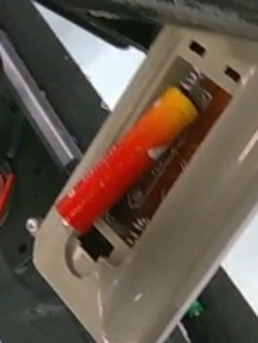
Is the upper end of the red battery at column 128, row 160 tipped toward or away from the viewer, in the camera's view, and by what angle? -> 6 degrees toward the viewer
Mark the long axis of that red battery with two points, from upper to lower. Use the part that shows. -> column 189, row 96 and column 67, row 224
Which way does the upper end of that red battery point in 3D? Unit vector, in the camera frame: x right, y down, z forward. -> (0.69, -0.72, -0.11)
